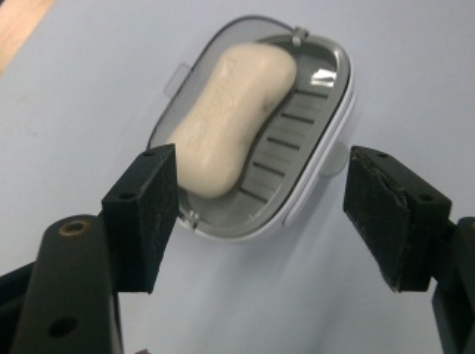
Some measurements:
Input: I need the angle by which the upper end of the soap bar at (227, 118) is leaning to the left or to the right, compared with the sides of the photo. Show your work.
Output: Ends: upper (273, 42); lower (184, 188)
Result: 31° right
